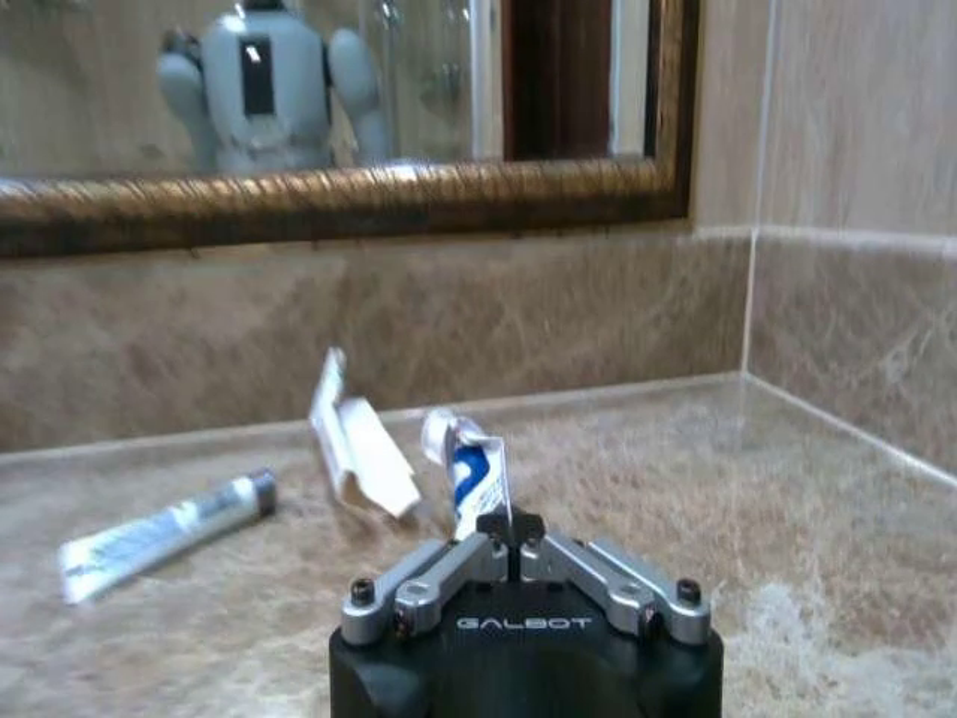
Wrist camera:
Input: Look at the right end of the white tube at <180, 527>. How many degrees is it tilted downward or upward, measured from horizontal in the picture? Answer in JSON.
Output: {"direction": "up", "degrees": 25}
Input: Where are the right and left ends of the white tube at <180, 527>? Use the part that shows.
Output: <274, 483> and <61, 582>
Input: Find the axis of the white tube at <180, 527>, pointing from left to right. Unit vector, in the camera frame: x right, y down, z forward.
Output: x=0.78, y=-0.25, z=0.58
